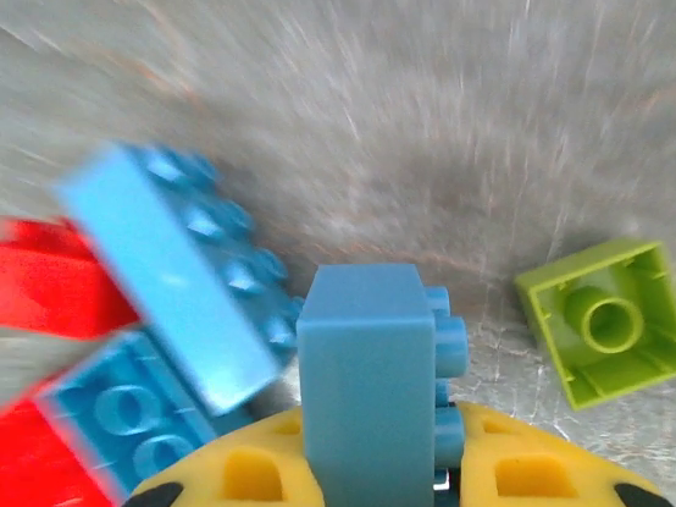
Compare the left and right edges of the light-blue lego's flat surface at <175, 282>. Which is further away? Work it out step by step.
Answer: Normal (right, down, forward): (-0.17, 0.10, -0.98)
Result: left
